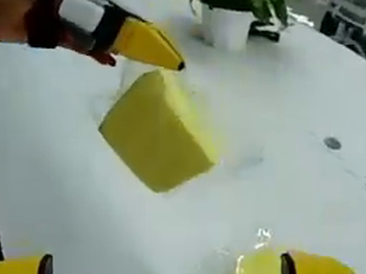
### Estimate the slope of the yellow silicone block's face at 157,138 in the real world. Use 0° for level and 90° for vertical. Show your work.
Normal (right, down, forward): [-0.31, 0.36, -0.88]
Up: [0.08, -0.75, -0.66]
Result: 74 degrees.

